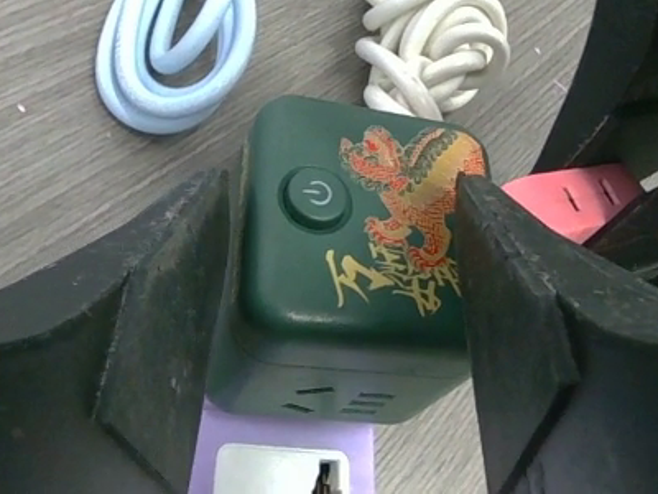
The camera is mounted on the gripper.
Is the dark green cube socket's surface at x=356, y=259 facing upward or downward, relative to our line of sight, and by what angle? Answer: 23 degrees upward.
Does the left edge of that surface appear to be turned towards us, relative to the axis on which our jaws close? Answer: Yes.
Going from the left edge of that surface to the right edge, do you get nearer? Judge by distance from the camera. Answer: No.
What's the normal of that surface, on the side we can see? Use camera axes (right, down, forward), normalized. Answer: x=0.25, y=-0.39, z=-0.89
